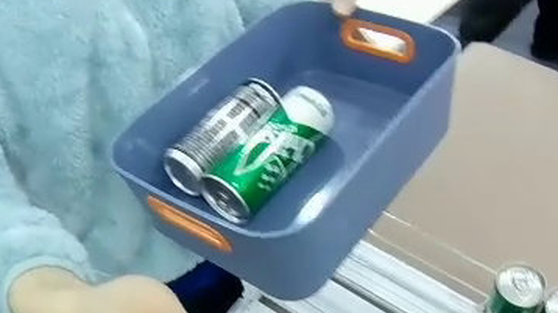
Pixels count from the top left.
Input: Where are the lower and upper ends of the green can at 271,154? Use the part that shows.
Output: 218,212 and 326,98
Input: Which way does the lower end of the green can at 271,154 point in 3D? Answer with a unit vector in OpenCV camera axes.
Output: [-0.58, 0.63, -0.51]
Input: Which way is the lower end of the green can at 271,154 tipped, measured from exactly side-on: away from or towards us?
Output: Towards.
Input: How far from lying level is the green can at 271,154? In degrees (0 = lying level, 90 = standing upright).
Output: 0°.
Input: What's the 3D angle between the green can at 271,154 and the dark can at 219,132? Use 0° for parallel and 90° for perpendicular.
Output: 2°.
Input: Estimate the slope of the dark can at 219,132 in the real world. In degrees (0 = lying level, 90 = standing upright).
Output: 1°.
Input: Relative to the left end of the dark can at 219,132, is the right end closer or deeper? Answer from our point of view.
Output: Deeper.
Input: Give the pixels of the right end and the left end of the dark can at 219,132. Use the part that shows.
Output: 270,86 and 169,178
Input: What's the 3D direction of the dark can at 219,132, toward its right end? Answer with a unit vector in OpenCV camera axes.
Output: [0.61, -0.61, 0.50]
